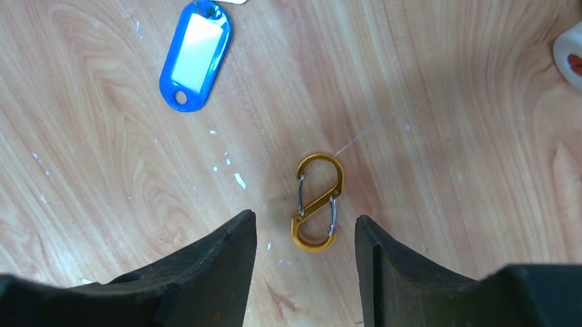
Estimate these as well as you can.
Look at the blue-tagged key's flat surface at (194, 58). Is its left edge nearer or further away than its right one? Further away.
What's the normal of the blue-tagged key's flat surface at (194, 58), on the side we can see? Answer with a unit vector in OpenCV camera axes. (-0.14, 0.30, -0.94)
